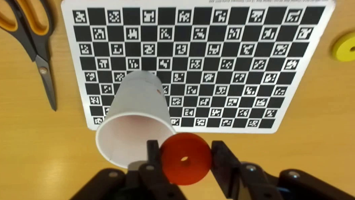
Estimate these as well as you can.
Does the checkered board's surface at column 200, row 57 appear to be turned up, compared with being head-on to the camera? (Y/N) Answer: N
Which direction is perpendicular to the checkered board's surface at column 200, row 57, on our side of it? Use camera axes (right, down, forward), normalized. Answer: x=0.07, y=0.59, z=-0.80
